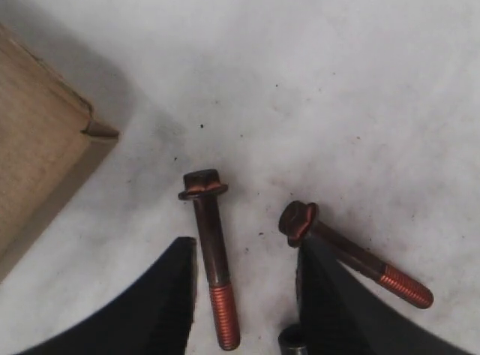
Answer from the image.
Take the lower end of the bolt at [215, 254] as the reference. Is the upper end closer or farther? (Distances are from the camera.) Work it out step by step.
Ends: upper [201, 170]; lower [230, 350]
Axis, lower to upper (right, down, forward): [-0.15, -0.98, -0.16]
Result: Closer
